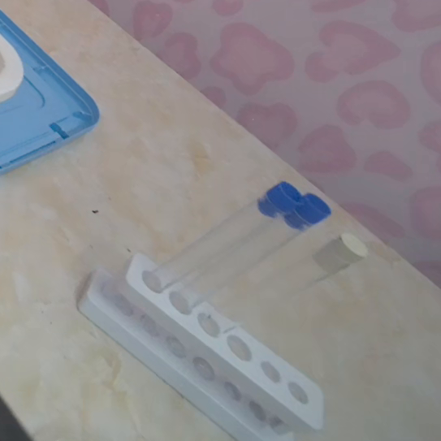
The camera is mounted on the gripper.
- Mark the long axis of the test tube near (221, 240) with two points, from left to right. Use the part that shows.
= (152, 286) and (296, 189)
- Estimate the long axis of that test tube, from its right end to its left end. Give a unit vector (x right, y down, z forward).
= (-0.64, 0.54, 0.55)
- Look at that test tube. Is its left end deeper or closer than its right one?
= Deeper.
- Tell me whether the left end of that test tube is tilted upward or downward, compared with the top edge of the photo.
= Down.
